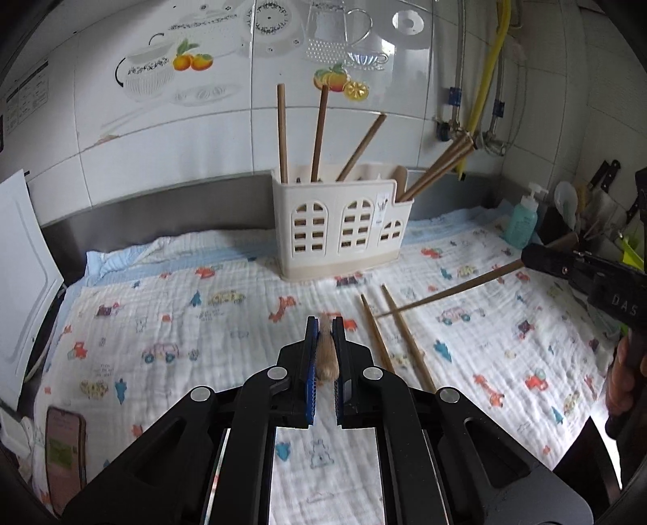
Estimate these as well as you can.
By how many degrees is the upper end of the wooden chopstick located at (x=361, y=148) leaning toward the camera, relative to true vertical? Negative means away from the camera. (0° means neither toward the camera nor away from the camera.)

-4

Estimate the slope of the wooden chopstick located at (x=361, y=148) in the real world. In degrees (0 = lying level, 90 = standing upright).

63°.

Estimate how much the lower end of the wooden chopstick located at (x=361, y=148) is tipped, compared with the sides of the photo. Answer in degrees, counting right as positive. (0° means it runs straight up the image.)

-34

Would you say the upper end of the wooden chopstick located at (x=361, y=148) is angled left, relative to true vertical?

No.

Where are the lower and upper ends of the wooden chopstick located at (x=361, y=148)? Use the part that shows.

(x=338, y=182) and (x=384, y=113)

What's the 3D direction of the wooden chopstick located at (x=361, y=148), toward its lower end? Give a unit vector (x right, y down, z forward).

(-0.49, 0.68, 0.54)

